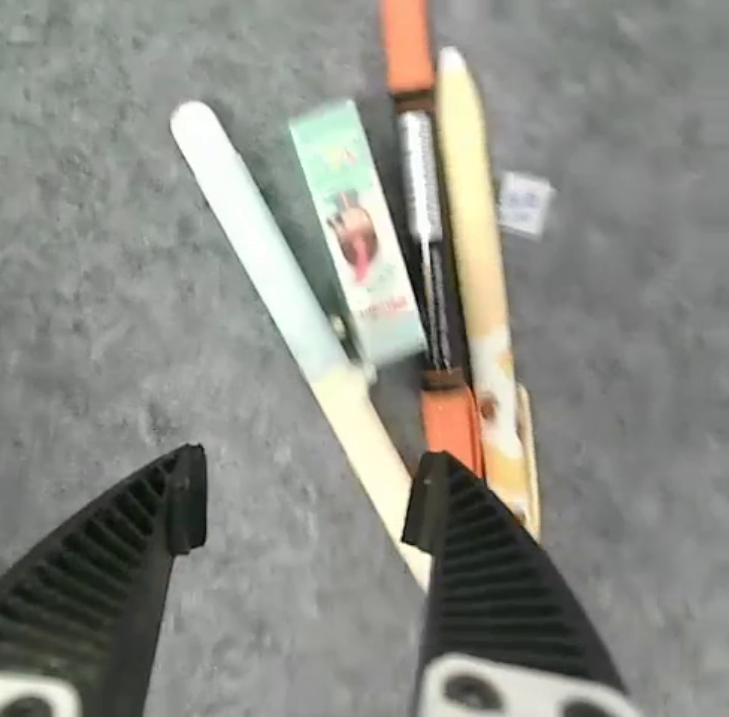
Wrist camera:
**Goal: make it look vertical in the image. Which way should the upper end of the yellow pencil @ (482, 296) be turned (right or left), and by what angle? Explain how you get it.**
Ends: upper (448, 47); lower (516, 536)
Result: turn it right by 8 degrees

